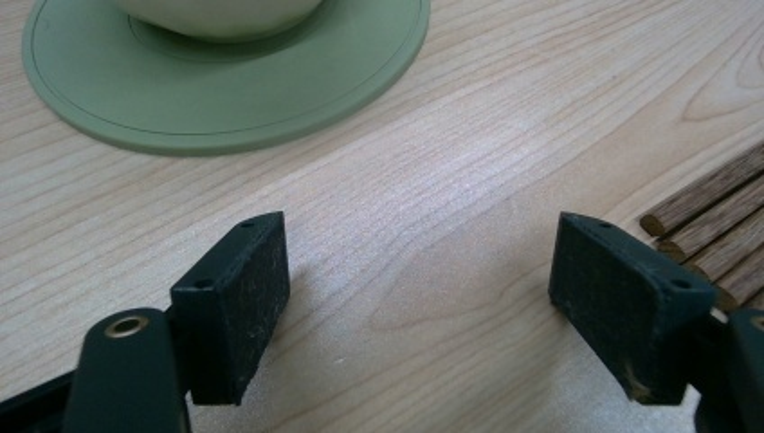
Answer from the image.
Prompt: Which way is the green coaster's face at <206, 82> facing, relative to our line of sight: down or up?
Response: Up.

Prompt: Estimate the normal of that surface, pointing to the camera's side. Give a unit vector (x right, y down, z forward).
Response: [0.00, -0.48, -0.88]

